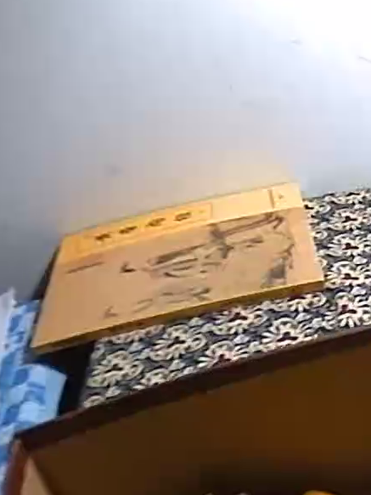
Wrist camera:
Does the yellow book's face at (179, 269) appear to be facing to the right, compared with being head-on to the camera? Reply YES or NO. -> NO
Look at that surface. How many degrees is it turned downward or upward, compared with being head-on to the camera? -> up by 56 degrees
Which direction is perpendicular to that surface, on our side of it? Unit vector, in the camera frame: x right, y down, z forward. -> (-0.27, -0.81, -0.52)
